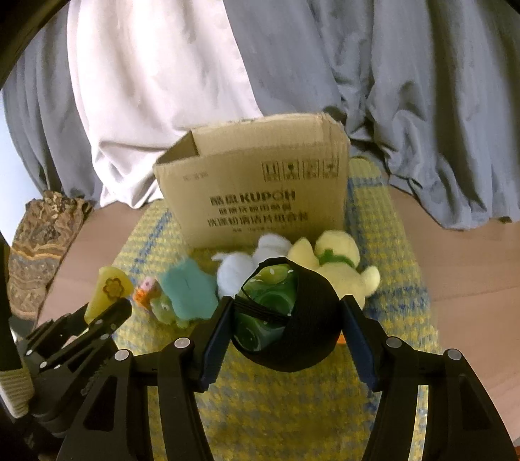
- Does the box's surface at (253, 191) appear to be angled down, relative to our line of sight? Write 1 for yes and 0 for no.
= 1
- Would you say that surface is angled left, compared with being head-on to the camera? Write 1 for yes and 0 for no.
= 1
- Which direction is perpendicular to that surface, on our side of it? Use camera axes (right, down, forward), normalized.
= x=-0.09, y=0.70, z=-0.71
